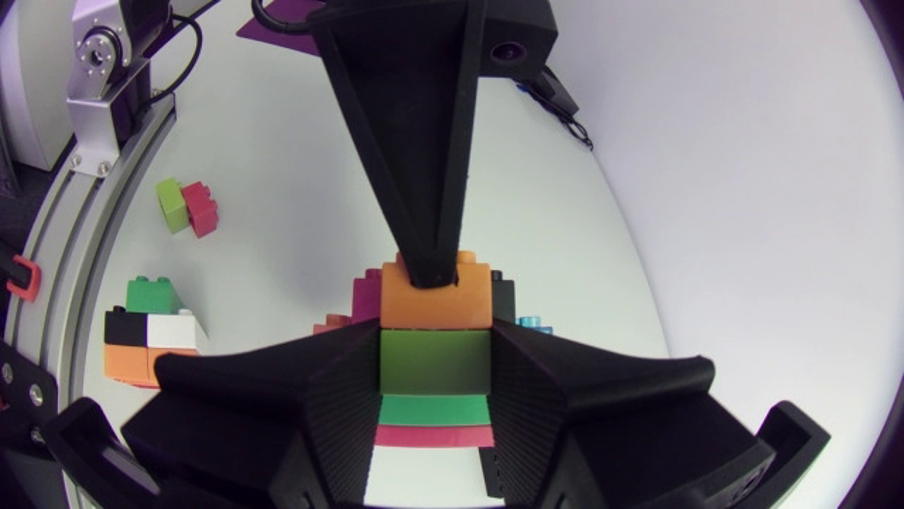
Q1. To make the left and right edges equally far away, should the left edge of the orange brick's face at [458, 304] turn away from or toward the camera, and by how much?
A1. Turn it 3° away from the camera.

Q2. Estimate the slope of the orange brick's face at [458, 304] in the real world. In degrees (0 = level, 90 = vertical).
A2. 35°.

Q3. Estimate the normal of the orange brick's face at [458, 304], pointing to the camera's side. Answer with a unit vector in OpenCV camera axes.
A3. x=0.02, y=-0.26, z=-0.97

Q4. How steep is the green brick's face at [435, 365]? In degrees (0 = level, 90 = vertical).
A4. 39°.

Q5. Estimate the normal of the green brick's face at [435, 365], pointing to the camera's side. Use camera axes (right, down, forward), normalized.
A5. x=0.03, y=-0.10, z=-0.99

